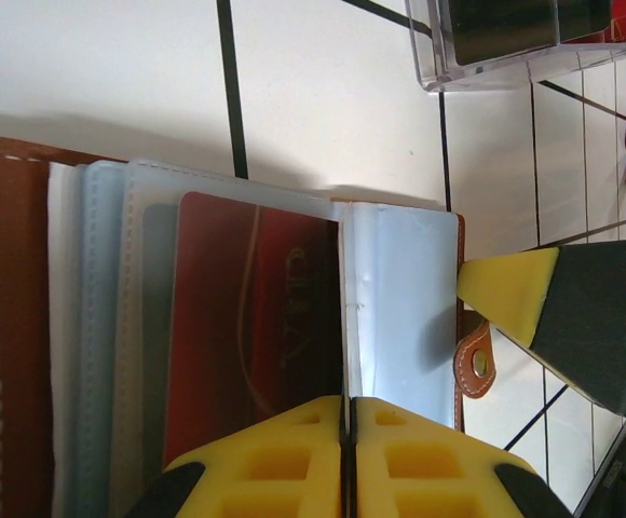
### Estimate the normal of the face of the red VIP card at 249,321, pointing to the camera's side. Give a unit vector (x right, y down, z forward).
x=0.76, y=-0.01, z=-0.65

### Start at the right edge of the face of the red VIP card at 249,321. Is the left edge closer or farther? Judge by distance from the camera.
closer

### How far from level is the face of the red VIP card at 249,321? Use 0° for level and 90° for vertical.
8 deg

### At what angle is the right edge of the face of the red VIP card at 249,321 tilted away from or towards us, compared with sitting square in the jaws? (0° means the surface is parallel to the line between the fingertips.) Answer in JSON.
{"direction": "away", "degrees": 54}

